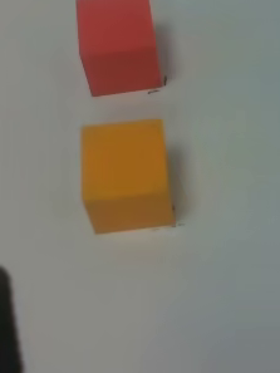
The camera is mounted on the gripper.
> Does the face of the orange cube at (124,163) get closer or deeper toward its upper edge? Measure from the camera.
Deeper
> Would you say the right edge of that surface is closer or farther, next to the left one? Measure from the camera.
Closer
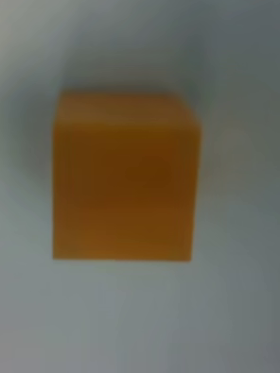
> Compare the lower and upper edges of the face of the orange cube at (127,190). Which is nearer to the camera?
The upper edge
